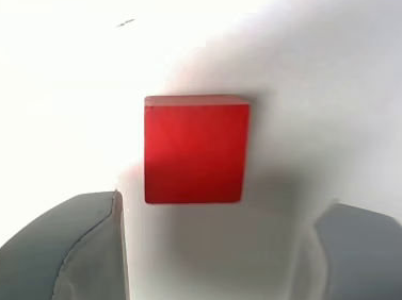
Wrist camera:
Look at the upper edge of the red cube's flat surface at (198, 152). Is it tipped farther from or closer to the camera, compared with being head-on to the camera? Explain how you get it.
Normal (right, down, forward): (0.14, 0.22, -0.97)
Result: closer
